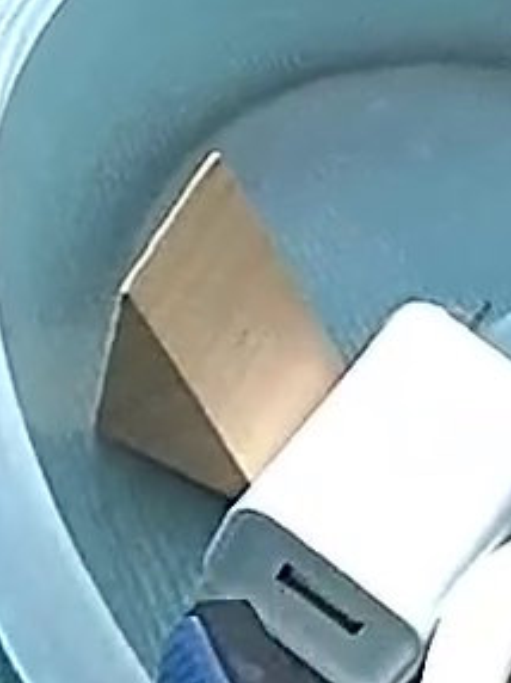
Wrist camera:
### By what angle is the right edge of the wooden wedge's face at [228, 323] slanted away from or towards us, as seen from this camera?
50° away.

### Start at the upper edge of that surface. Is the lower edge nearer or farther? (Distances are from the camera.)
Nearer.

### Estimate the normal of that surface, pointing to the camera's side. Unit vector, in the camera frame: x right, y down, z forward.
[0.76, -0.18, -0.62]

